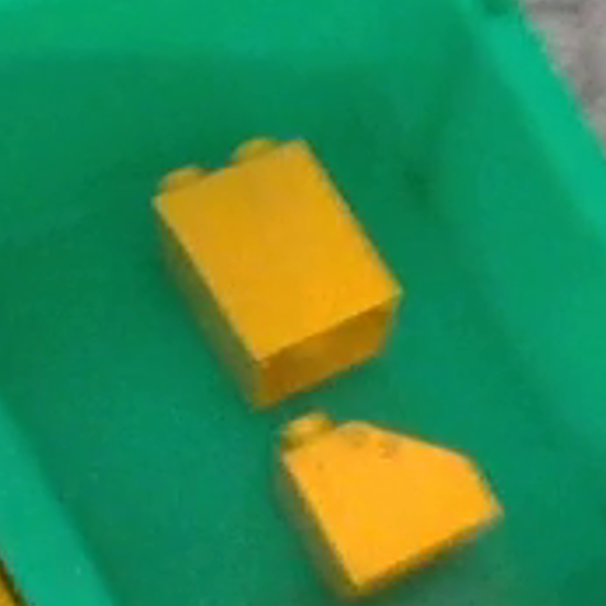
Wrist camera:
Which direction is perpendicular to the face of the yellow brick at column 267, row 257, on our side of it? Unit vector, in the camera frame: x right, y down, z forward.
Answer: x=0.04, y=-0.38, z=-0.93
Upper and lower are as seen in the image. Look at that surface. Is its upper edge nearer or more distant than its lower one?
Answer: More distant
